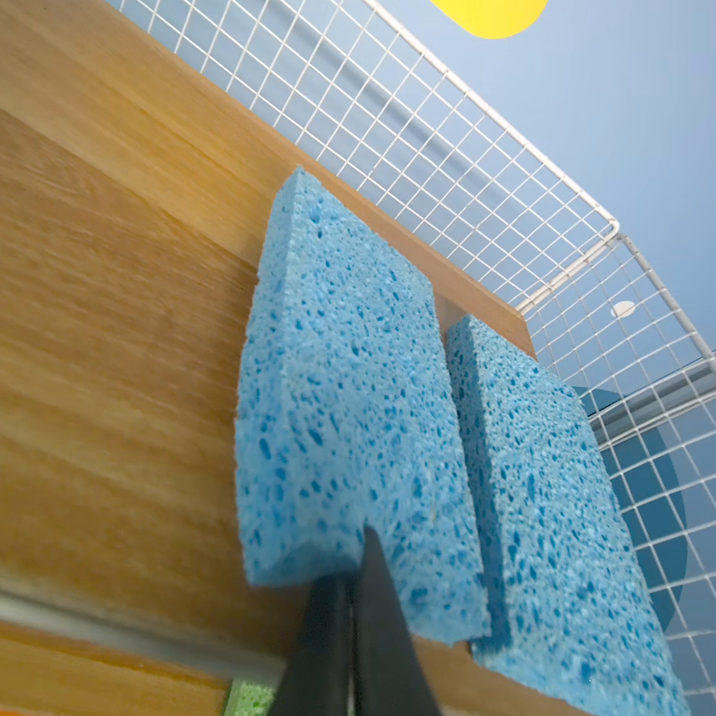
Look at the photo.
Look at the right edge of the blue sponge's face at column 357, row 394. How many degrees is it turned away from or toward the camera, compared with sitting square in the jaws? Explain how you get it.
Normal (right, down, forward): x=0.70, y=-0.45, z=-0.56
Line between the fingertips: x=1.00, y=-0.01, z=0.05
Result: 42° away.
